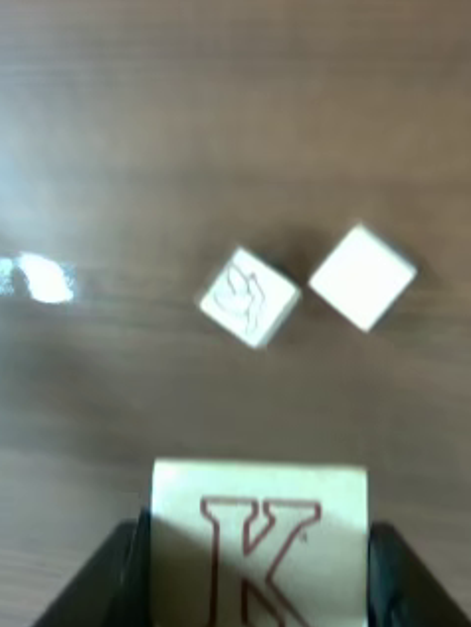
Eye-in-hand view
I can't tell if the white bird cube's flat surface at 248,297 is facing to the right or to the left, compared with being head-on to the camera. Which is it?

Left.

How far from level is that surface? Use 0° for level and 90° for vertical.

1°.

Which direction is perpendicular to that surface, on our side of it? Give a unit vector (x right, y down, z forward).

(-0.20, -0.01, -0.98)

